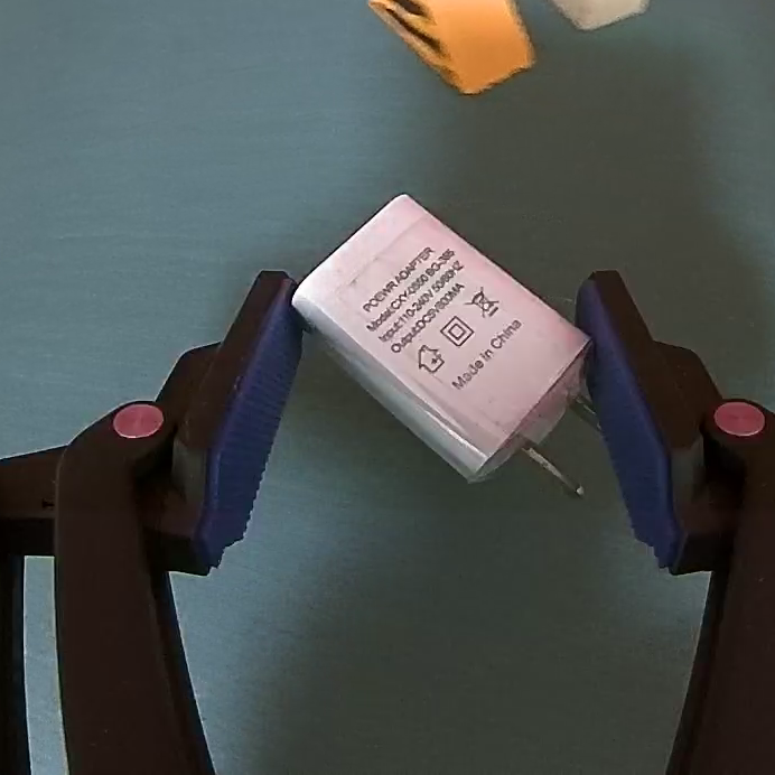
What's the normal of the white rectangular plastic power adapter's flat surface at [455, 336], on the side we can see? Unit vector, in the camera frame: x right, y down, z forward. [-0.05, -0.16, -0.98]
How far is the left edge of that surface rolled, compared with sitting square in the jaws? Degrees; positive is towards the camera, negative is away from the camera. 1
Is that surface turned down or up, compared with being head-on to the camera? Up
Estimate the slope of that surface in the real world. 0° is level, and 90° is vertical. 10 degrees
